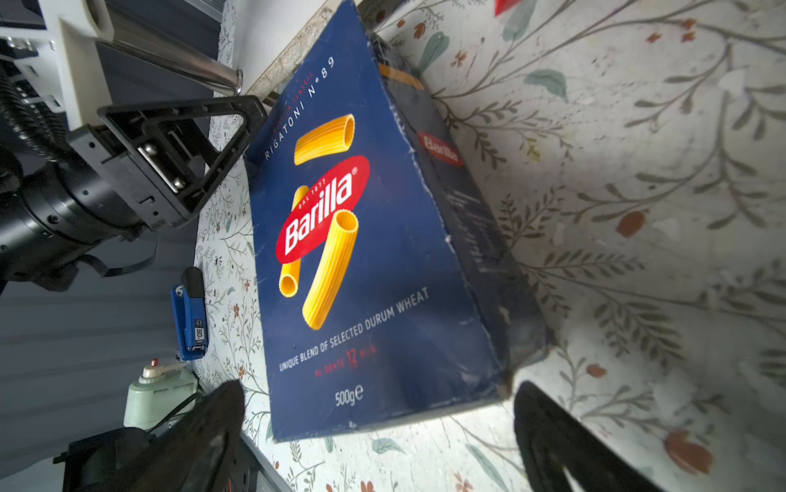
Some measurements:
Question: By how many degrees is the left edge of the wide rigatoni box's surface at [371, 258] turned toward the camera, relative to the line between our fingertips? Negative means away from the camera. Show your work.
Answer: Normal (right, down, forward): [-0.64, -0.12, -0.76]
Line between the fingertips: [1.00, 0.00, 0.06]
Result: -43

